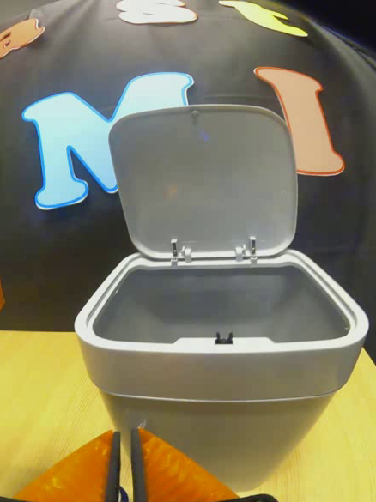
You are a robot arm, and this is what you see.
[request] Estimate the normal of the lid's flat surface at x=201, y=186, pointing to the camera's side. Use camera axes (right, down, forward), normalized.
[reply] x=-0.04, y=0.42, z=-0.91
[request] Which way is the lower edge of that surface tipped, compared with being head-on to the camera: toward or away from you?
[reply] away from me
